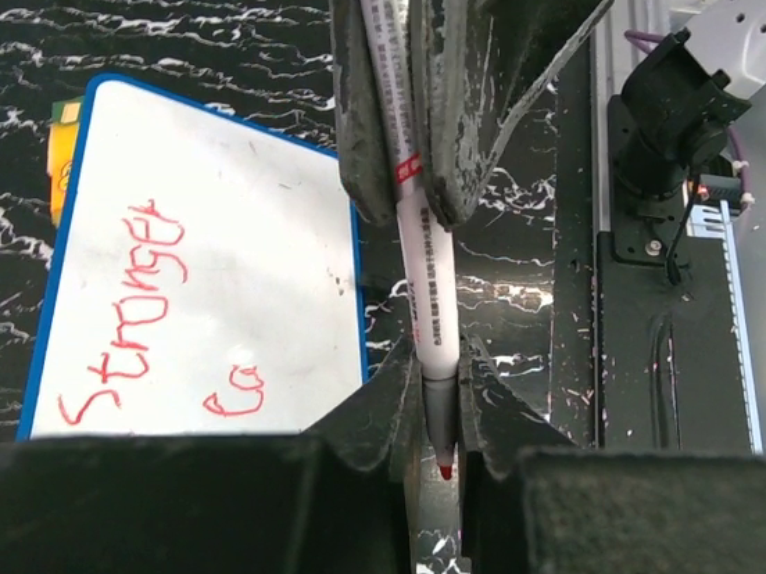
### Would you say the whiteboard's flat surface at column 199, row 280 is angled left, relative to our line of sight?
nope

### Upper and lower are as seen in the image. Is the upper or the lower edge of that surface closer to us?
lower

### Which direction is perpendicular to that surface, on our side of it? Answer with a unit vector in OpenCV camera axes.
(0.58, -0.39, -0.72)

